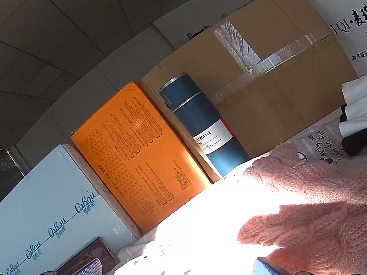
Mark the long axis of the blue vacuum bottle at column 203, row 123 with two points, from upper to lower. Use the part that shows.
column 170, row 79 and column 235, row 169

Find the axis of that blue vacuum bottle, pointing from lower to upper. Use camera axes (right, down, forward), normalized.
(-0.59, -0.81, -0.04)

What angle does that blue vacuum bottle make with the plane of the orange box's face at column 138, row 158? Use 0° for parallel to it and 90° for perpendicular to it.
1°

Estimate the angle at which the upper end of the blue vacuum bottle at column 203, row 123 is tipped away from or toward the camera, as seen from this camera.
Toward by 2°

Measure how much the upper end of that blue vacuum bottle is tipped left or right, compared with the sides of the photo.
Left by 36°

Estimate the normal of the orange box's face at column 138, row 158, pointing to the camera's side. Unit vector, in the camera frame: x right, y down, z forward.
(-0.11, 0.11, -0.99)

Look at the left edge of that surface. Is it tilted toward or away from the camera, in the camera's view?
Away

